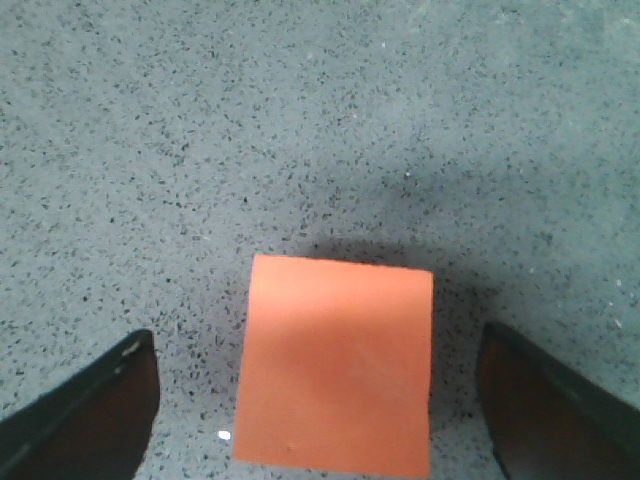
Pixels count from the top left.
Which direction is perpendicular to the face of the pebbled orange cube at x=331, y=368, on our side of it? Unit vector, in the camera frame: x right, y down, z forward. x=0.05, y=-0.27, z=-0.96
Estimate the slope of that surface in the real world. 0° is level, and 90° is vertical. 0 degrees
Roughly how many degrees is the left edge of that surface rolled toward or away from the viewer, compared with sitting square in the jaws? 4 degrees toward
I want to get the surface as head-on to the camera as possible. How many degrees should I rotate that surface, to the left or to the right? turn it 4 degrees left
